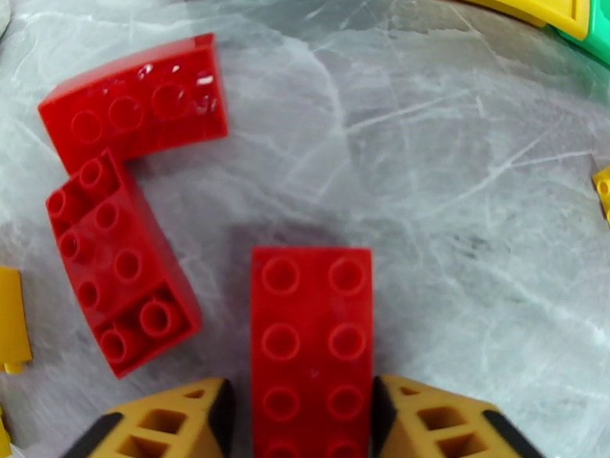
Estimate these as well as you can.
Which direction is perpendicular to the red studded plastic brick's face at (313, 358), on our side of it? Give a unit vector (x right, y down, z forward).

[0.00, -0.18, -0.98]

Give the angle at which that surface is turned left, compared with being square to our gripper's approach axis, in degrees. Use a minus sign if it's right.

1

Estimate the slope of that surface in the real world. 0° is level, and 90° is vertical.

3°.

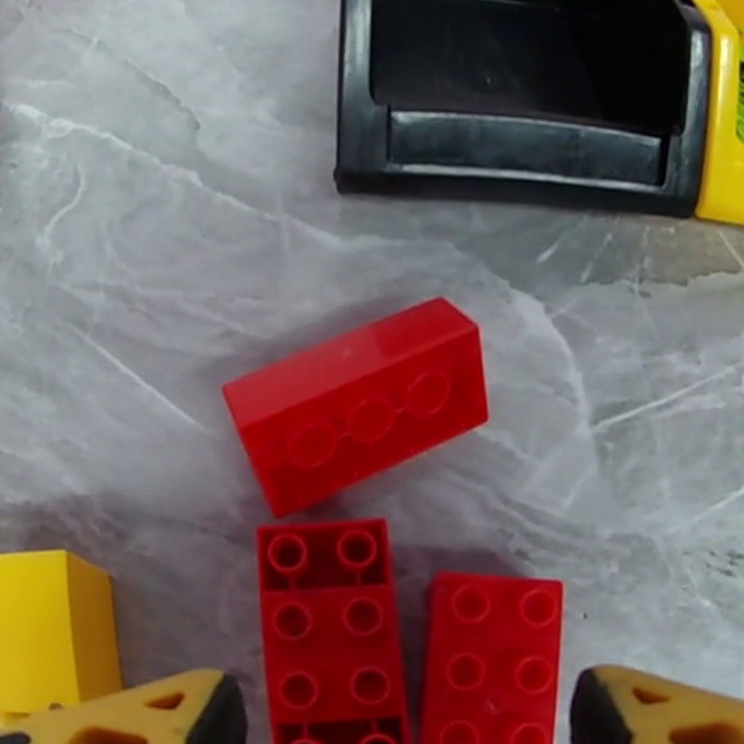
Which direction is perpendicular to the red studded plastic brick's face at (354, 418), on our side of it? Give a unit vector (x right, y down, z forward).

[0.41, 0.45, -0.79]

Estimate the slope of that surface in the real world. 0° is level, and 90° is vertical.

58°.

